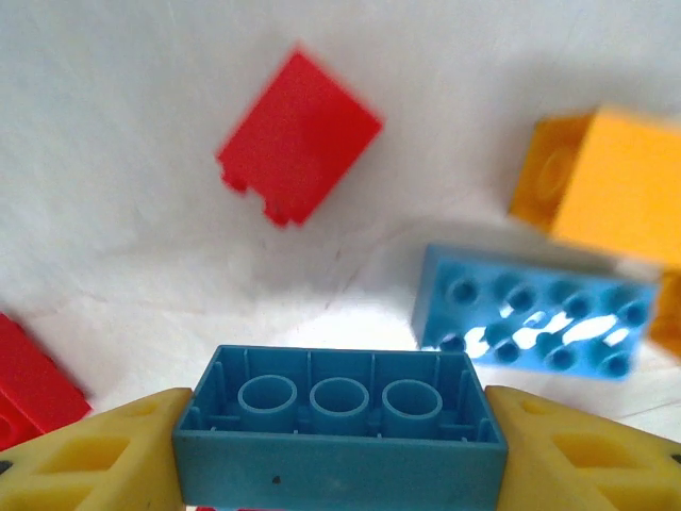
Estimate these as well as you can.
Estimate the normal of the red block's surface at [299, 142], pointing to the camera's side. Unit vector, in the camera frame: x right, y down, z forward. (-0.04, 0.27, -0.96)
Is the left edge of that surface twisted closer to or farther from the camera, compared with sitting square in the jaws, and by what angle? farther by 3 degrees
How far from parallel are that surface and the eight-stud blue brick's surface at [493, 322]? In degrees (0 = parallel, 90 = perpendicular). 6 degrees
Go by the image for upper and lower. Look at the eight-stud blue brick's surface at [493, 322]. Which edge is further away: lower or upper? lower
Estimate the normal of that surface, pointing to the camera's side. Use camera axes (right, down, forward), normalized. (-0.04, 0.17, -0.98)
